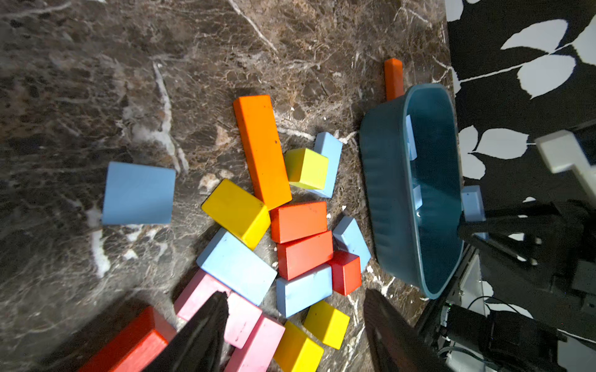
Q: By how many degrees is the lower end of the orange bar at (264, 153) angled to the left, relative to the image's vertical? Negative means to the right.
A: -12
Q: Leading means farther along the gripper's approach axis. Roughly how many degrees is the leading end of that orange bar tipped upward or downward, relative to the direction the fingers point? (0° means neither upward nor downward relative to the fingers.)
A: 72 degrees upward
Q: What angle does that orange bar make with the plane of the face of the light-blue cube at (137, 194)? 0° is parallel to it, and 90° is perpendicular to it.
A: 0 degrees
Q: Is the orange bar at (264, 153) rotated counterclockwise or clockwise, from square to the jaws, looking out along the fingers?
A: counterclockwise
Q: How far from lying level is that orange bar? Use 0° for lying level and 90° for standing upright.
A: 0 degrees
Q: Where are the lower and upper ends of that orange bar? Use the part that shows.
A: (276, 208) and (251, 94)
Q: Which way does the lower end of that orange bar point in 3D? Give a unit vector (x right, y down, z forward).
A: [0.21, 0.96, 0.18]
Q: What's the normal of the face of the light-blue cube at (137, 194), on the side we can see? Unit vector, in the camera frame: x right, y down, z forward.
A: [0.61, 0.01, -0.79]
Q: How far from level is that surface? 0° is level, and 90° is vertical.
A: 1 degree
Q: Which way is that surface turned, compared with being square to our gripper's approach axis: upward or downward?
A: upward
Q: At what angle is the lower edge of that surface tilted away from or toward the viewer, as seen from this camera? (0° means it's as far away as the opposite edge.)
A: 3 degrees away from the viewer
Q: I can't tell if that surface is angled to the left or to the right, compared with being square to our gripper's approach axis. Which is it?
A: to the right
